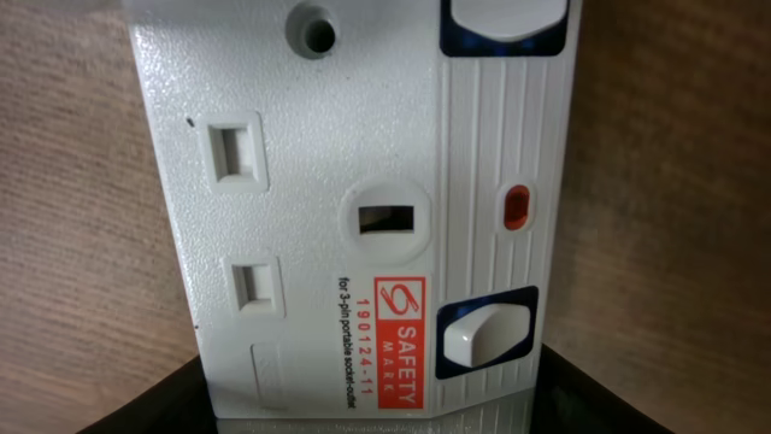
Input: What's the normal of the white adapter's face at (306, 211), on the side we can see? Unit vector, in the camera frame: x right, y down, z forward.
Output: x=0.02, y=0.34, z=-0.94
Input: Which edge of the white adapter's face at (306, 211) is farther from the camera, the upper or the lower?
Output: lower
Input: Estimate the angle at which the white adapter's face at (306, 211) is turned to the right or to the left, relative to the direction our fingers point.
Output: right by 1 deg
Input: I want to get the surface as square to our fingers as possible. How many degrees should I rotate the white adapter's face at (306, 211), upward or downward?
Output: turn it down by 5 deg
